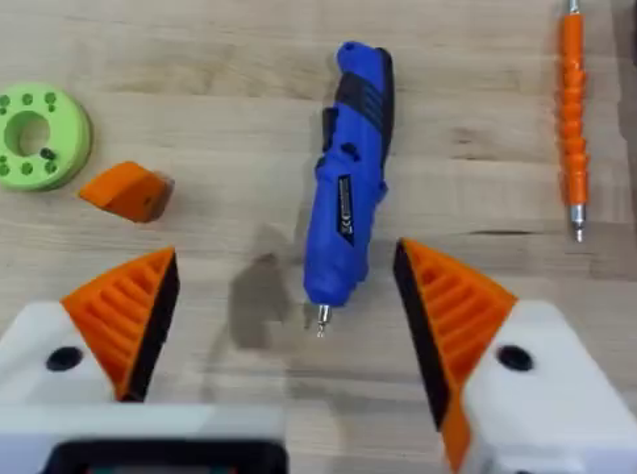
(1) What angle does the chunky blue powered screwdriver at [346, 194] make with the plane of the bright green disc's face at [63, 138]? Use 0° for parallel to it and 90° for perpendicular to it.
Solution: 3°
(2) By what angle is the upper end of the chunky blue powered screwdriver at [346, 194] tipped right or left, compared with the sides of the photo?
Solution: right by 11°
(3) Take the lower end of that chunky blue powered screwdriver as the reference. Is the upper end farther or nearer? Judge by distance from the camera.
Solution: farther
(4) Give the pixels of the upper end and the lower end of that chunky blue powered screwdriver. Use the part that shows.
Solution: [374, 44] and [319, 336]
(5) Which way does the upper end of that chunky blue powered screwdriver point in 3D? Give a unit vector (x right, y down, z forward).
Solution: (0.19, -0.97, 0.14)
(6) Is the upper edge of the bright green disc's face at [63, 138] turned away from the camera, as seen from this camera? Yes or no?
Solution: yes
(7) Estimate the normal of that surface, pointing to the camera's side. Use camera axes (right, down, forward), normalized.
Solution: (0.06, -0.09, -0.99)
